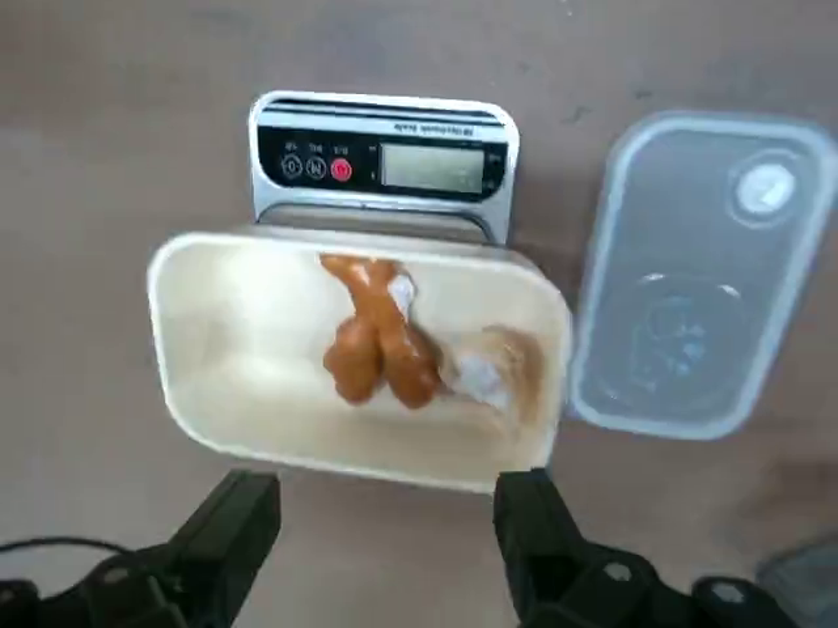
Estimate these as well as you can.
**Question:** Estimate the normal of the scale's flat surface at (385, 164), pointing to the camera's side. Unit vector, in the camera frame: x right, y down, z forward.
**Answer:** [-0.15, 0.34, -0.93]

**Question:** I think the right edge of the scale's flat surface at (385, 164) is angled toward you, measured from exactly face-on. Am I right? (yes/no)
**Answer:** Yes

